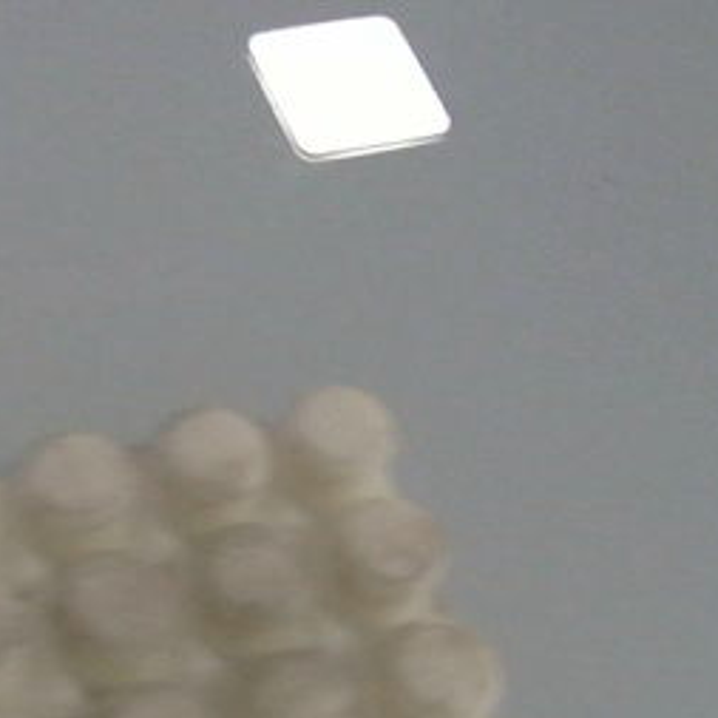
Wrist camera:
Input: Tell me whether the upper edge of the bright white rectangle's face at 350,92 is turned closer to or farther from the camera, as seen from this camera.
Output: Farther.
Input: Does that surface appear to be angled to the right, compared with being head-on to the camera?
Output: Yes.
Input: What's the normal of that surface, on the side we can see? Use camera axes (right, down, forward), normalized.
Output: [0.25, -0.66, -0.71]
